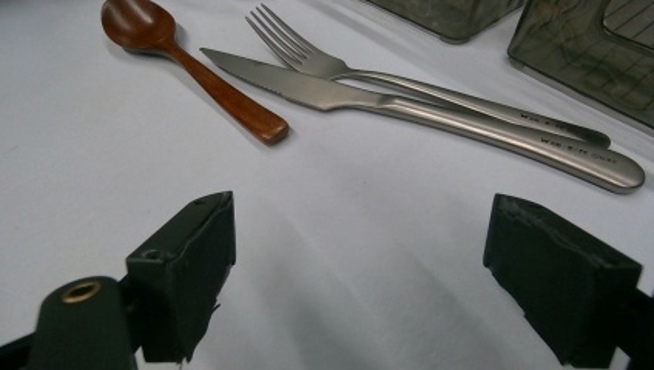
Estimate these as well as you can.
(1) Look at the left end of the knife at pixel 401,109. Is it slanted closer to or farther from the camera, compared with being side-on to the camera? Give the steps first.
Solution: Ends: left 199,61; right 650,170
Axis, right to left (right, down, forward): (-0.90, -0.30, 0.31)
Result: Farther
